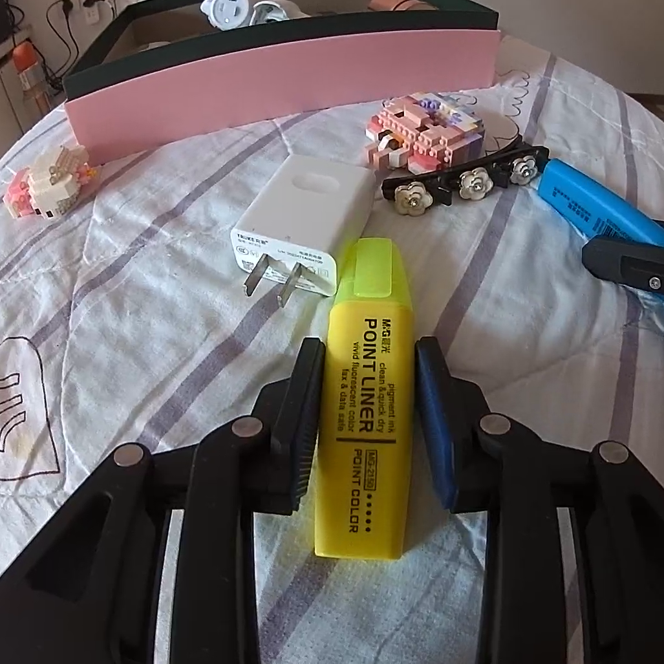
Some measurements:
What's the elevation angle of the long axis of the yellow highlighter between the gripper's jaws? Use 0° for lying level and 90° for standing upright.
6°.

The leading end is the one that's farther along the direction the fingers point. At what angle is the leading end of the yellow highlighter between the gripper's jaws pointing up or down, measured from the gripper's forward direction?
37° up.

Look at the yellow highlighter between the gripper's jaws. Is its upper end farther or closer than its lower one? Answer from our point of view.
Farther.

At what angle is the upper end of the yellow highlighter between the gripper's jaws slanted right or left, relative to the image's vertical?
3° right.

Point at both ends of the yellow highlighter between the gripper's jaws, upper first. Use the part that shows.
x=374, y=237 and x=357, y=560

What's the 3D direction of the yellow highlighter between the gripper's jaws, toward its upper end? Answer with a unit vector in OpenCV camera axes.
(0.09, -0.90, 0.42)

